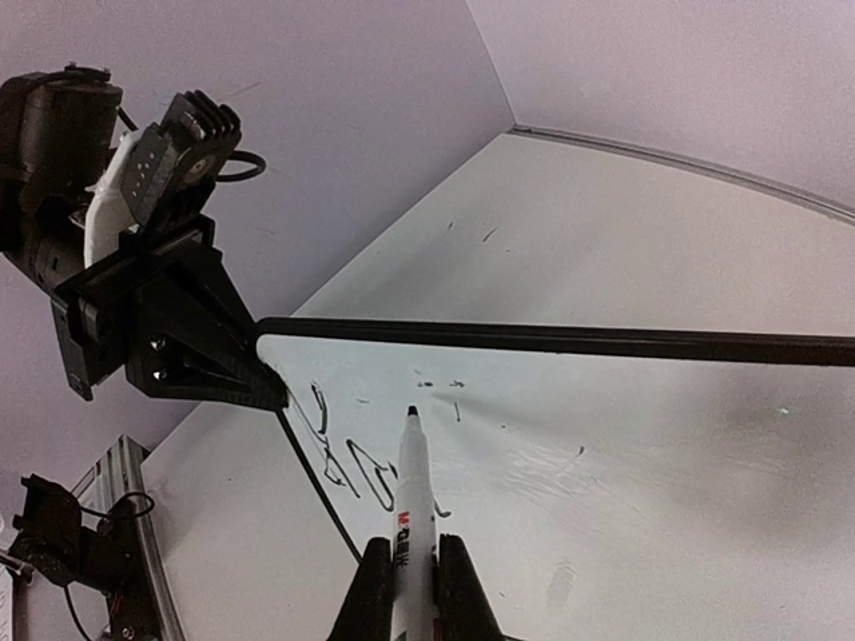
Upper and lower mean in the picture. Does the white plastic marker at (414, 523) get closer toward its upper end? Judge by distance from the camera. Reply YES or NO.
NO
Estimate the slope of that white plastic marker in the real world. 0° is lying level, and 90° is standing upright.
21°
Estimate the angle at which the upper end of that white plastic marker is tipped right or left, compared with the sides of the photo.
0°
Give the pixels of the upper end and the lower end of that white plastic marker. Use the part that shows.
(413, 406) and (414, 640)
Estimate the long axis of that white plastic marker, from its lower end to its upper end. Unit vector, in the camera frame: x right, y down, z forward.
[-0.03, -0.38, 0.92]
